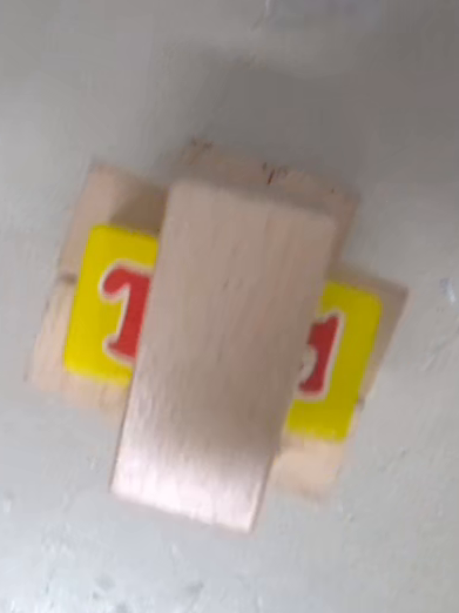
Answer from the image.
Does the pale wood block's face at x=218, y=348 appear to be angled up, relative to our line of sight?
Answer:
No.
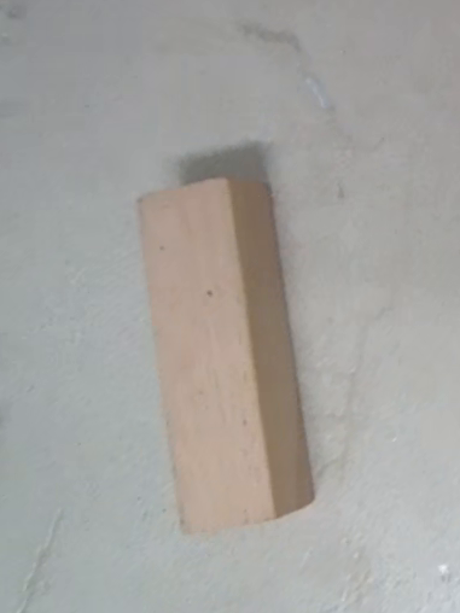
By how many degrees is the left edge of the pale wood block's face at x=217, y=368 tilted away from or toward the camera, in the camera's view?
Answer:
38 degrees away from the camera.
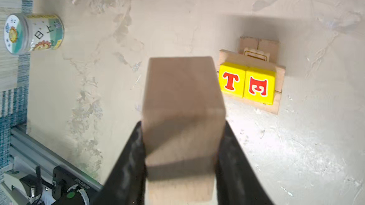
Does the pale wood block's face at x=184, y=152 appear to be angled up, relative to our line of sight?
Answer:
No.
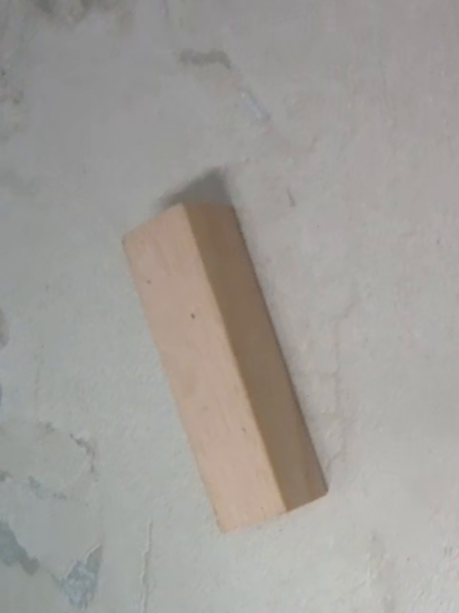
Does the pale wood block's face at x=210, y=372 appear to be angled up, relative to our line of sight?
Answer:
No.
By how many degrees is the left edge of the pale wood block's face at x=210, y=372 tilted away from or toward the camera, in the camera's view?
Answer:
50 degrees away from the camera.
